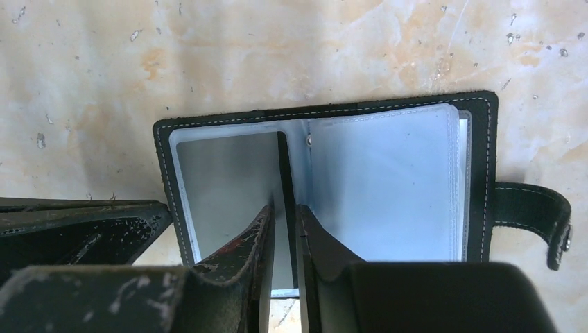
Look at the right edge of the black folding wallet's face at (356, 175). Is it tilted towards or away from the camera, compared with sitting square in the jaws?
Towards.
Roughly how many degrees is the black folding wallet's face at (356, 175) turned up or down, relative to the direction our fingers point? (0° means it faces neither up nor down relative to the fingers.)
Up by 36°.
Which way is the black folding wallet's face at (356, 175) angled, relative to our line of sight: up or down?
Down.
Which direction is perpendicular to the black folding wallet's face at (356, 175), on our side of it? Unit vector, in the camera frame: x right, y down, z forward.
x=-0.16, y=0.23, z=-0.96
